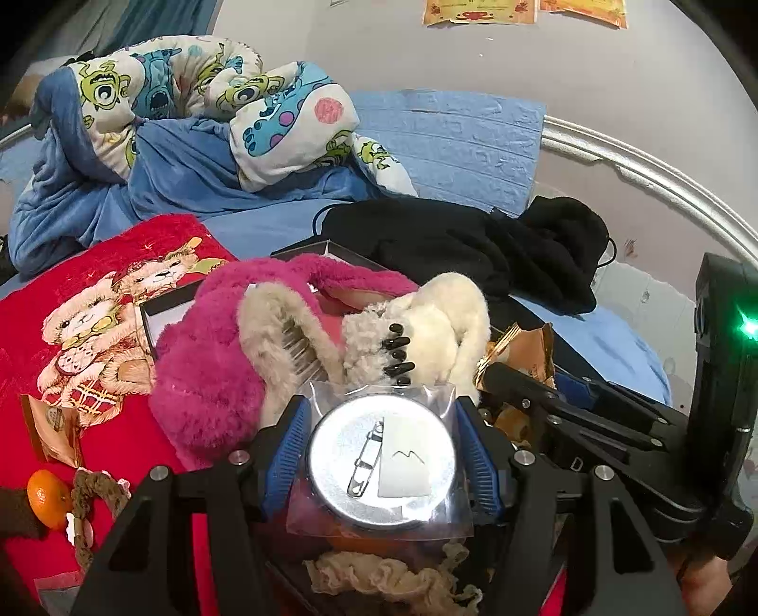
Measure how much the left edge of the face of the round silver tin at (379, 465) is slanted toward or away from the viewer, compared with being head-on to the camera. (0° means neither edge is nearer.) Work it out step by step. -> Normal (right, down, forward): (0.04, -0.76, -0.65)
Result: 3 deg toward the viewer.
